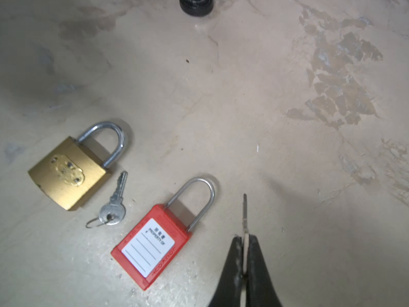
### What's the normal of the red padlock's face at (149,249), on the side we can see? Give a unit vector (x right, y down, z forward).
x=-0.09, y=-0.24, z=-0.97

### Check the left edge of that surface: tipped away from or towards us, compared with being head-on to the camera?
away

